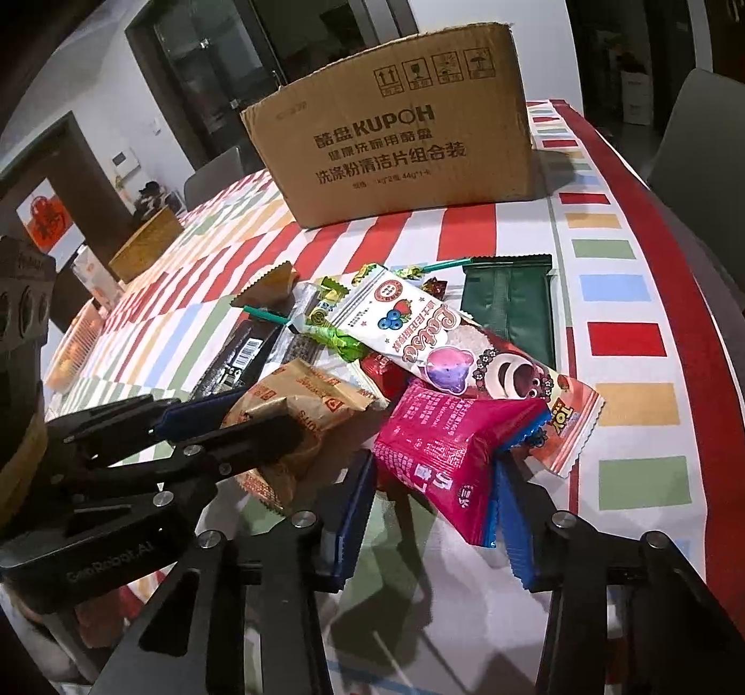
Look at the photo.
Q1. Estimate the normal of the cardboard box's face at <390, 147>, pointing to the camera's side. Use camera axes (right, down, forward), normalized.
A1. (-0.30, 0.82, -0.48)

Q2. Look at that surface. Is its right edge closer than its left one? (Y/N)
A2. Y

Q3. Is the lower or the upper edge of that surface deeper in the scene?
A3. lower

